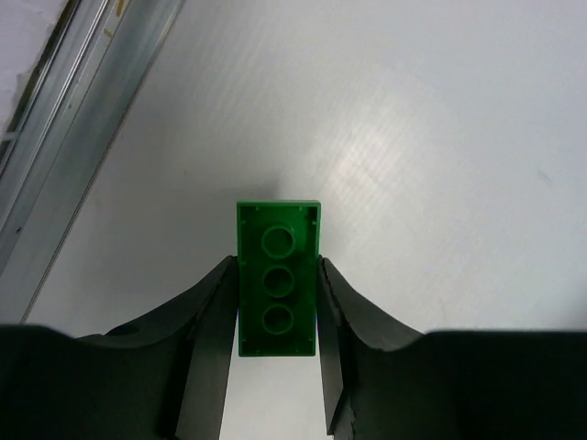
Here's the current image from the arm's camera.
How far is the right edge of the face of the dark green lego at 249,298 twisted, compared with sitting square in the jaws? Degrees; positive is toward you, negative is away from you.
-5
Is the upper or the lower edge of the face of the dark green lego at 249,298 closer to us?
Upper
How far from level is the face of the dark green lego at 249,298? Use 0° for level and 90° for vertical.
9°
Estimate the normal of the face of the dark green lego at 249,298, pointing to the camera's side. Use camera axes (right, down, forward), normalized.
x=0.08, y=0.07, z=-0.99
